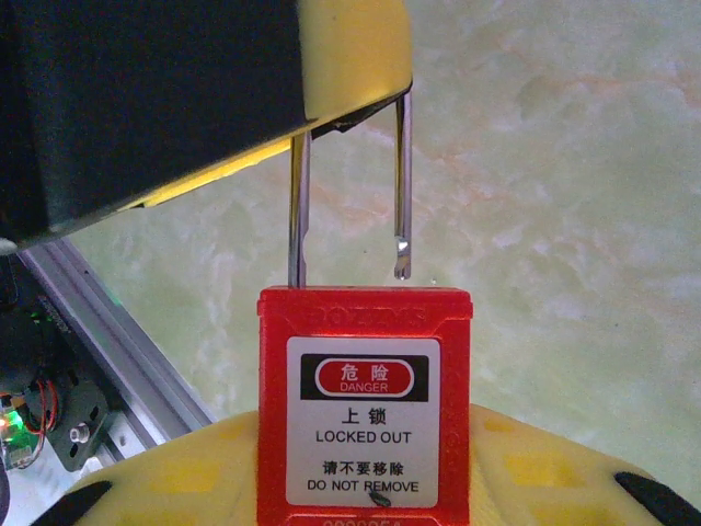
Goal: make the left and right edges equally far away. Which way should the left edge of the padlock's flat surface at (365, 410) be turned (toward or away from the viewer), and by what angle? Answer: 0°.
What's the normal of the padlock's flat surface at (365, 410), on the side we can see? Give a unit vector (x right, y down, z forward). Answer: (-0.03, -0.05, -1.00)
